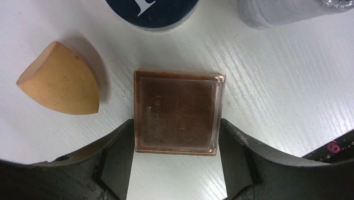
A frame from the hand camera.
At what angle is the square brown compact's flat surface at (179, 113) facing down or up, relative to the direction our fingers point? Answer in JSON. {"direction": "up", "degrees": 36}
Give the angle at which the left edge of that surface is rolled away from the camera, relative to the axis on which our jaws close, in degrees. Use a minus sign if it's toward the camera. 0
